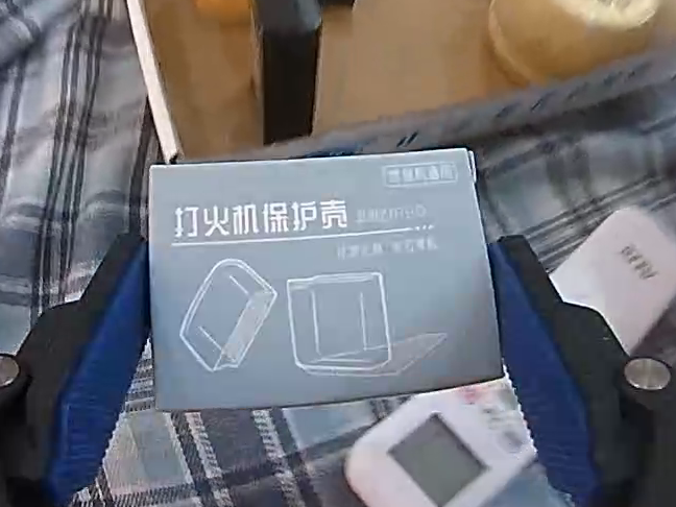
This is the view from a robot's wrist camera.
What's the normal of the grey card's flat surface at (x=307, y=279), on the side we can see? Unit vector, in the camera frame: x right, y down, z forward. x=0.10, y=-0.25, z=-0.96
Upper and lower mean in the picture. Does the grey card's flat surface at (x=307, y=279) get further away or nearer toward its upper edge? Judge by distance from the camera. further away
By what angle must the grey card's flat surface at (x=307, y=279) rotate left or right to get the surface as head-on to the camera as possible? turn it 3° left
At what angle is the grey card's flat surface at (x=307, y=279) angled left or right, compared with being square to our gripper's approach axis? 5° right
